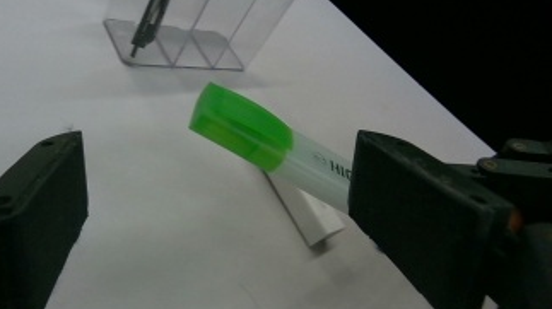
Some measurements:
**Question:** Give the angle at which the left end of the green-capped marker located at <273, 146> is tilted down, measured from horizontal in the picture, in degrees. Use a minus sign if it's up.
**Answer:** -31

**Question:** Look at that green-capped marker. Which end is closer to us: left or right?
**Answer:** The left end.

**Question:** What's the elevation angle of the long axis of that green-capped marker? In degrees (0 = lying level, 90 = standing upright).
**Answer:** 8 deg.

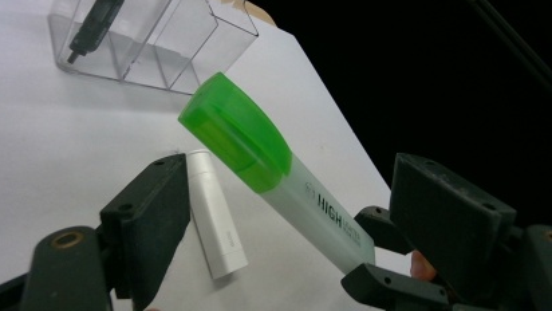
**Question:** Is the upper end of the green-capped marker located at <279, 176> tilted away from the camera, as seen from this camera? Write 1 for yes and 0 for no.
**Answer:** 0

